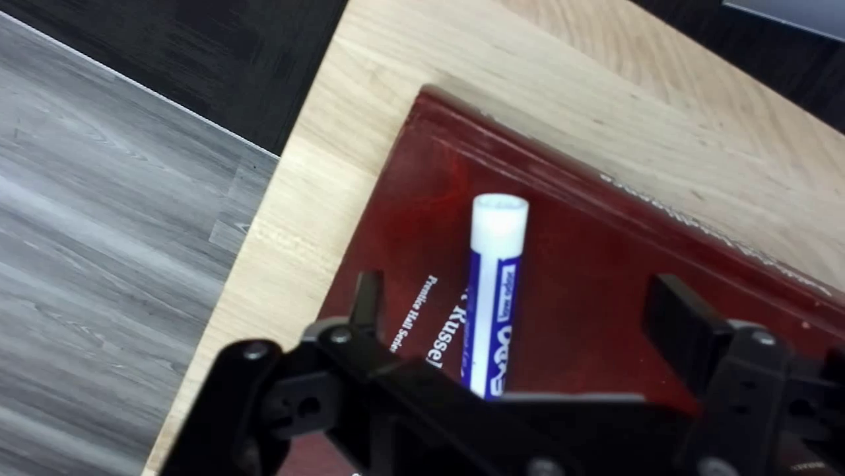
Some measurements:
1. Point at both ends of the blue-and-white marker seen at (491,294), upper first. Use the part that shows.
(502,194) and (480,398)
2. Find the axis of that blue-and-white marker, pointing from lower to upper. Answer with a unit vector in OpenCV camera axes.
[0.06, -0.96, -0.29]
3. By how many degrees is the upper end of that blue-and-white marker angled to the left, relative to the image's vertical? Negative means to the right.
-6
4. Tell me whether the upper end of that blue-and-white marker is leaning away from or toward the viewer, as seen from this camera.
toward
